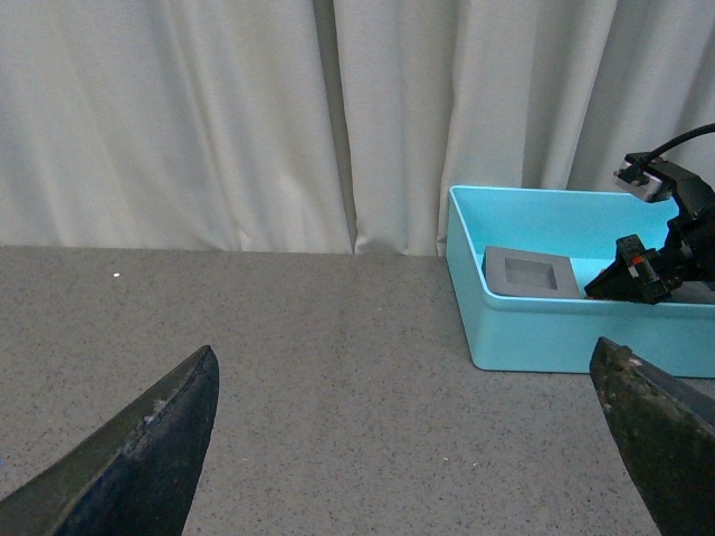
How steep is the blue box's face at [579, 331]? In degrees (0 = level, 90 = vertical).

84 degrees

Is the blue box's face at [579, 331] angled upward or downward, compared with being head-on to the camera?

Down

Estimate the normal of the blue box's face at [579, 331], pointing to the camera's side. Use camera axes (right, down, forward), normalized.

(-0.03, 0.64, -0.77)

